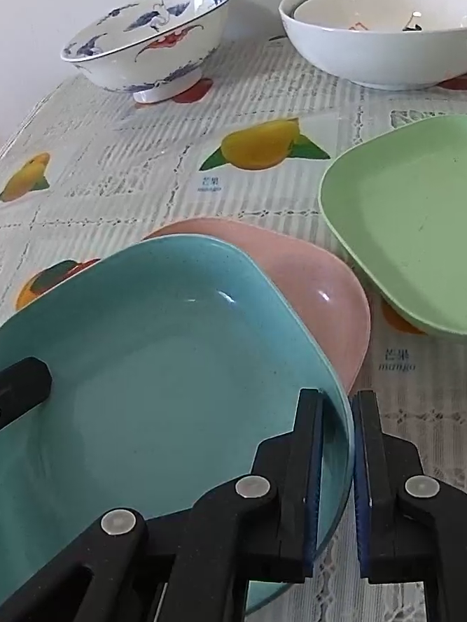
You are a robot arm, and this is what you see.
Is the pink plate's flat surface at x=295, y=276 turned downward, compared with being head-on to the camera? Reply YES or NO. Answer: NO
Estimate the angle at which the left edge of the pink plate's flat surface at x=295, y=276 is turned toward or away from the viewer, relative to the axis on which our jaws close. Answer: 10° away from the viewer
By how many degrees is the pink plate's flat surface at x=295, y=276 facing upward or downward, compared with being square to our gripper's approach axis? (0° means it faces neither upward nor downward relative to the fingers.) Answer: 40° upward
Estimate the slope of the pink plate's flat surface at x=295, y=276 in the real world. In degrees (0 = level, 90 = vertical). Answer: 10°
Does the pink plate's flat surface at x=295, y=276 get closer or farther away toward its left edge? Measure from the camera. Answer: Farther away
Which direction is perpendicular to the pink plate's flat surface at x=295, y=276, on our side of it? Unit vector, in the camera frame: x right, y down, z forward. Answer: x=-0.37, y=-0.38, z=-0.84
